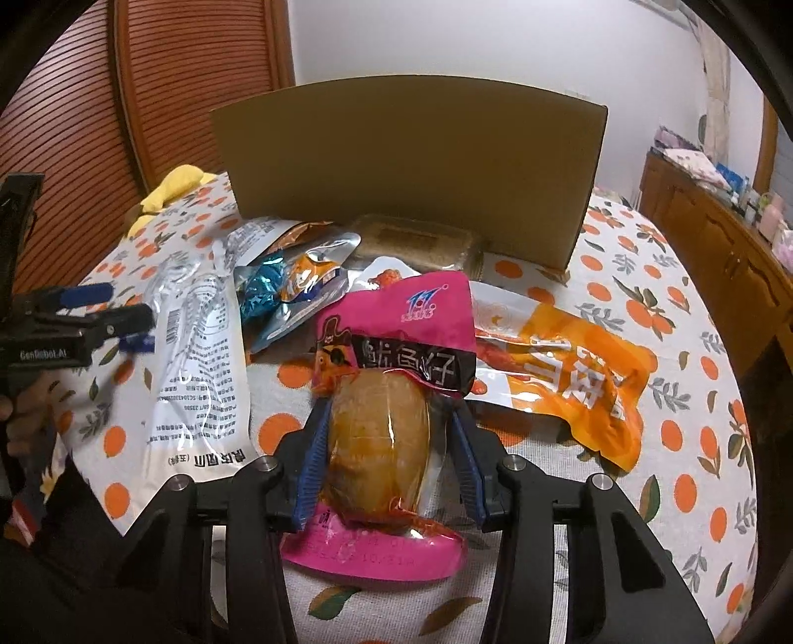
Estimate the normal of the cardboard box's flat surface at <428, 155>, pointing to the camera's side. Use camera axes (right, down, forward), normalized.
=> x=-0.35, y=0.72, z=-0.60
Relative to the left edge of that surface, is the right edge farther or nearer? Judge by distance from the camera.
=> Nearer.
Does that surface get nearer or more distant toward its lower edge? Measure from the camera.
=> More distant.
